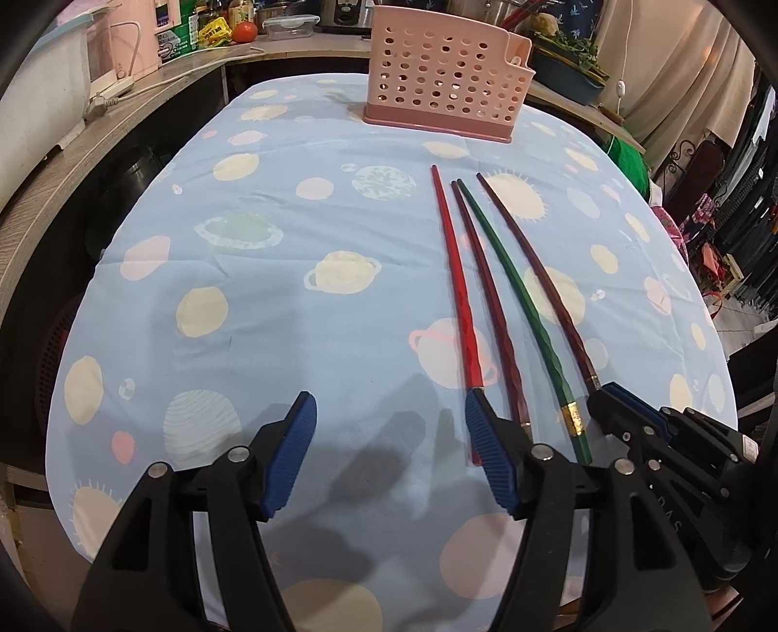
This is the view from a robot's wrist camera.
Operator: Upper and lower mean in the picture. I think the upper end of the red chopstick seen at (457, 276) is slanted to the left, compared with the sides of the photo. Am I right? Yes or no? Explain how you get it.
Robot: Ends: upper (433, 165); lower (474, 389)
Result: yes
